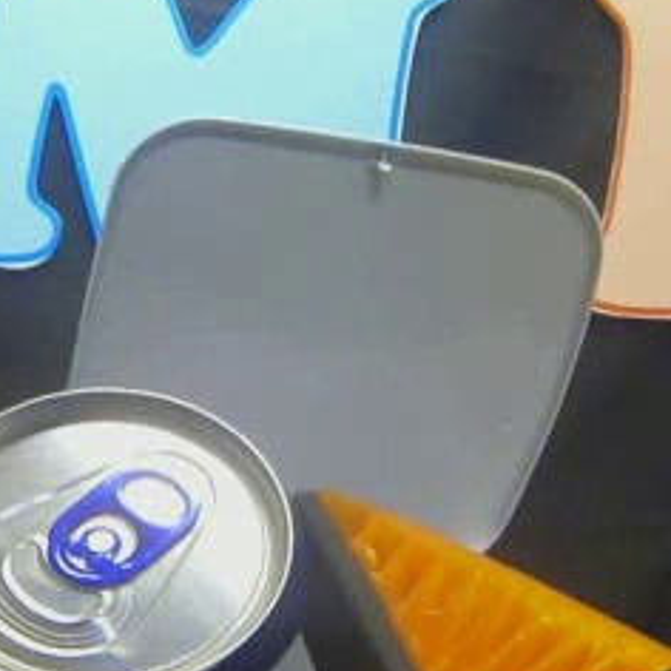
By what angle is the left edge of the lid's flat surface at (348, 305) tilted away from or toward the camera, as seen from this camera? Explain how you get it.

Normal (right, down, forward): [0.12, 0.24, -0.96]
Result: 8 deg toward.

